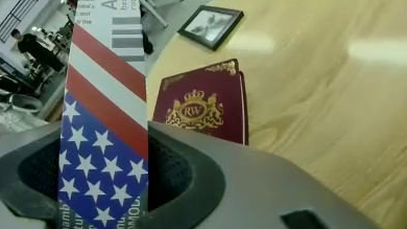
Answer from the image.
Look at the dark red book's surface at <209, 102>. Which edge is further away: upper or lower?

upper

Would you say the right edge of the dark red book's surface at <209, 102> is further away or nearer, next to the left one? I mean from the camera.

nearer

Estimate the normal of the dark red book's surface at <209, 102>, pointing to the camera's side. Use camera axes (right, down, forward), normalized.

(-0.39, -0.33, -0.86)

